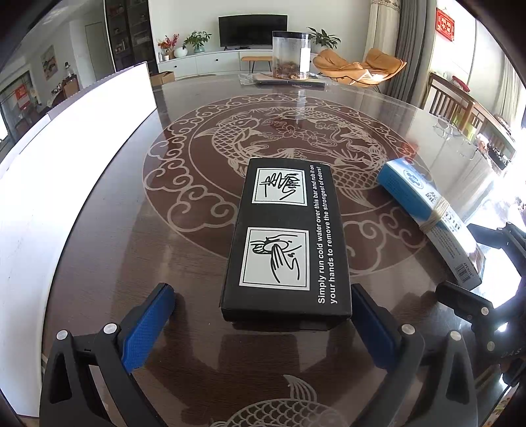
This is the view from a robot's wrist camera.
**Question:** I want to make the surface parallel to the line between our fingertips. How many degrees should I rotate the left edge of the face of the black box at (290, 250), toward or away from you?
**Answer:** turn it away from me by 1 deg

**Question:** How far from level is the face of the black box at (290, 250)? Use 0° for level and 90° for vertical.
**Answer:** 3 deg

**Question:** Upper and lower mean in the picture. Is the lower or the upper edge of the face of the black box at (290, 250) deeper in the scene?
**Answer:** the upper edge

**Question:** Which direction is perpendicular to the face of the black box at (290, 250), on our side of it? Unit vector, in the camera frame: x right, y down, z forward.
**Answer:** (0.05, -0.65, -0.76)

